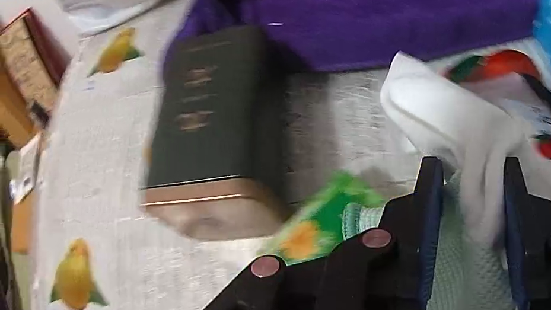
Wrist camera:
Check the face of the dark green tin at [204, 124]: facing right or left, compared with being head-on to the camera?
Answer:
Left.
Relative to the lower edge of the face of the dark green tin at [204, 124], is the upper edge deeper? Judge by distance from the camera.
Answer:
Yes.
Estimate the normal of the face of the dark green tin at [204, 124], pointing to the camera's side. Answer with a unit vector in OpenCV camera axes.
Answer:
[-0.36, -0.44, -0.82]
